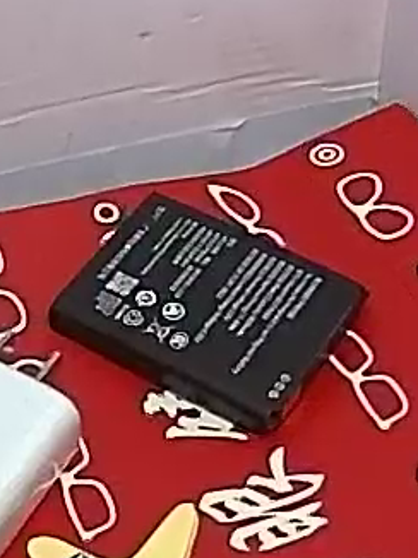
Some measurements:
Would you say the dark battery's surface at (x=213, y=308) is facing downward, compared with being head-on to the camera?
No
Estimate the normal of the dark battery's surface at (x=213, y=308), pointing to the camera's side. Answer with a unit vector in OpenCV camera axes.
[-0.03, -0.70, -0.71]
